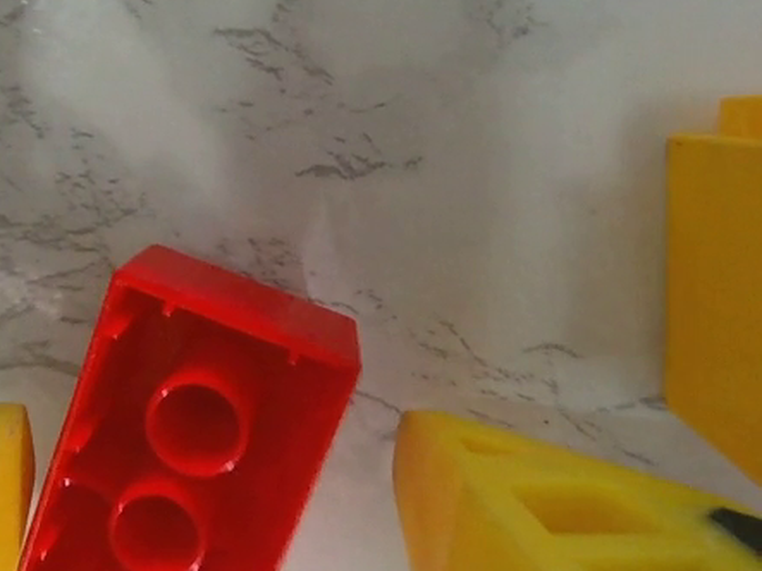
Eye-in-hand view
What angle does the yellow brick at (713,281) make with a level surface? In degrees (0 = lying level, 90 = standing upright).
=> 1°
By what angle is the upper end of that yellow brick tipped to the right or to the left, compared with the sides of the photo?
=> 0°
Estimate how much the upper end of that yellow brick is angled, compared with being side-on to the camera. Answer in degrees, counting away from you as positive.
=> -12
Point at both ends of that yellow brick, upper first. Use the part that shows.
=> (712,98) and (714,475)
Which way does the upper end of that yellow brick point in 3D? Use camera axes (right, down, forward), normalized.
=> x=-0.02, y=-0.97, z=-0.22
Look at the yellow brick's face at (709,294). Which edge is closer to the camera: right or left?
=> right
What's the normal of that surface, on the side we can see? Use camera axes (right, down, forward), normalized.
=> x=-0.99, y=0.04, z=-0.10
